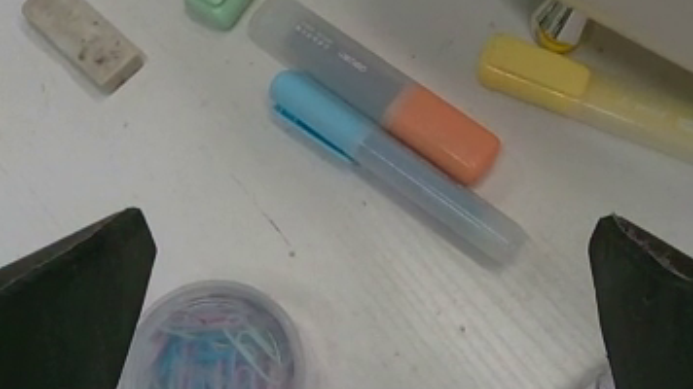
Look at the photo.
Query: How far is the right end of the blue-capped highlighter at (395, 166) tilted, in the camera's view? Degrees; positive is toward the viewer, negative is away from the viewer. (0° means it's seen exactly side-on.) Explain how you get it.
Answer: Ends: right (518, 249); left (272, 83)
Axis, left to right (right, down, forward): (0.82, 0.56, -0.12)
Result: 5
